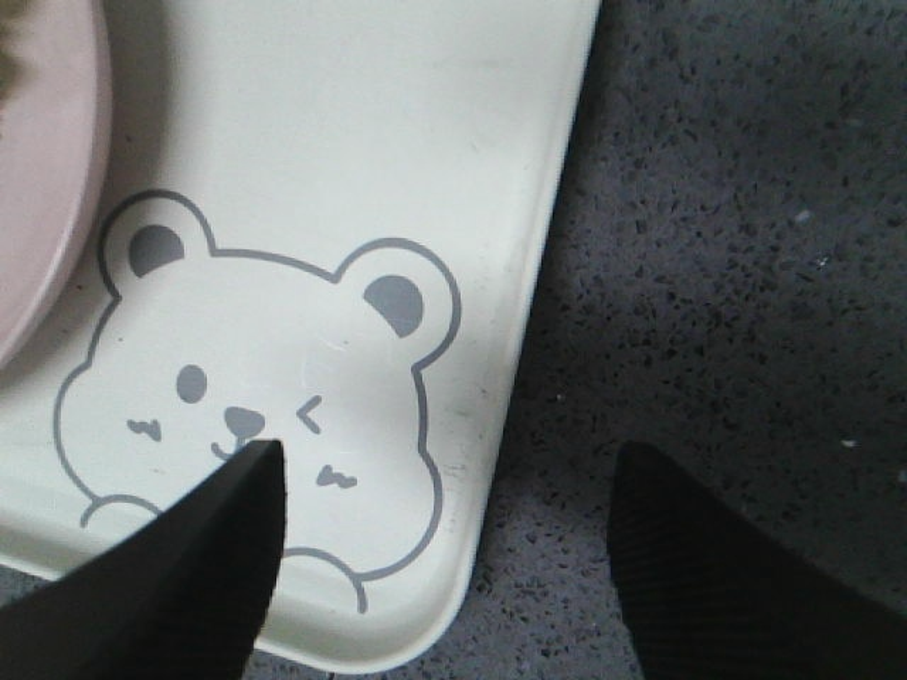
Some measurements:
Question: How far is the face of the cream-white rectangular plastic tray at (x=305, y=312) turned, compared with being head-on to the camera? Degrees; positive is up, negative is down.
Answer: -2

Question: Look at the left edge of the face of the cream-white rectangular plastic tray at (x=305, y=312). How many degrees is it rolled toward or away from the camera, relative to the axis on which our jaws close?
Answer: 13° away from the camera

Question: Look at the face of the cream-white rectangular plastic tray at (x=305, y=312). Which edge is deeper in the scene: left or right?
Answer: the left edge

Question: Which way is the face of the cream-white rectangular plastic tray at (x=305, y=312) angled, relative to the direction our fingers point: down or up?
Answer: up

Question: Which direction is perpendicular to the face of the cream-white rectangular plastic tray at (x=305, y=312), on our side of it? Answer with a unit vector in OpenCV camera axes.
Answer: [-0.20, 0.07, -0.98]

